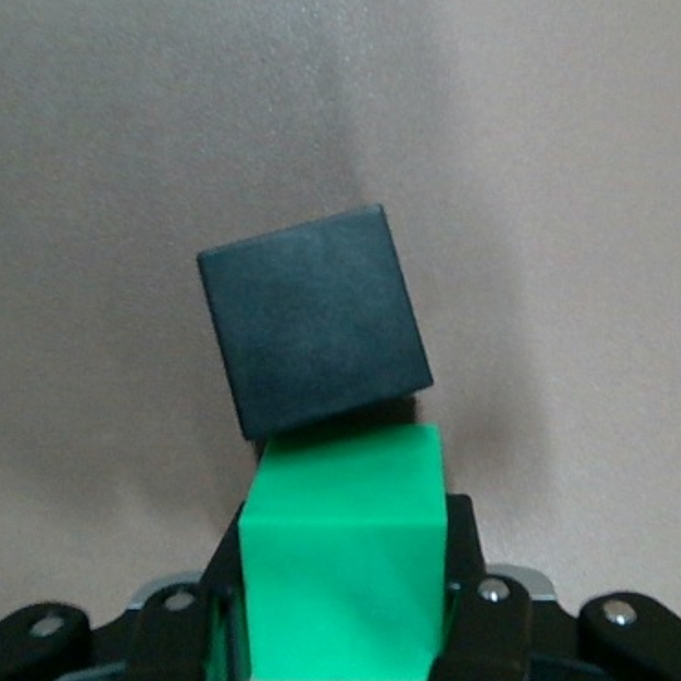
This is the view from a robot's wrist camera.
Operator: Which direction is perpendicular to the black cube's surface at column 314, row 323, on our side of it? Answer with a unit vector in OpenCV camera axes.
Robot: x=0.03, y=0.02, z=-1.00
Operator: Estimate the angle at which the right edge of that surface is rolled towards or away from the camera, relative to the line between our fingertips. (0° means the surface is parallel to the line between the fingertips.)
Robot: 6° away
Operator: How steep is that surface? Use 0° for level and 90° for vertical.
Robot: 4°
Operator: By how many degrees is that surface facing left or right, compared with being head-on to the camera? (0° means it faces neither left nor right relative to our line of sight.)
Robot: 0°
